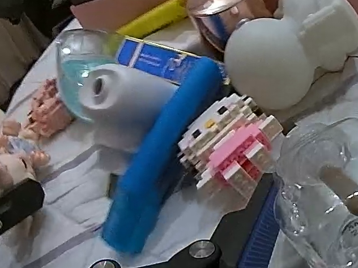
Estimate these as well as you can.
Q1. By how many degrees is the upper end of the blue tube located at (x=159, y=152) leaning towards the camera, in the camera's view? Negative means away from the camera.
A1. -7

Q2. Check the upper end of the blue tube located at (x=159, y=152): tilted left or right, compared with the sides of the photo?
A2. right

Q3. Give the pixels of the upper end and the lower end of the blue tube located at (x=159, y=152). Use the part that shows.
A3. (x=212, y=59) and (x=114, y=249)

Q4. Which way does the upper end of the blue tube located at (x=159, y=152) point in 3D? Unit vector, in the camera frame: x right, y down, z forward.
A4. (0.49, -0.85, 0.19)

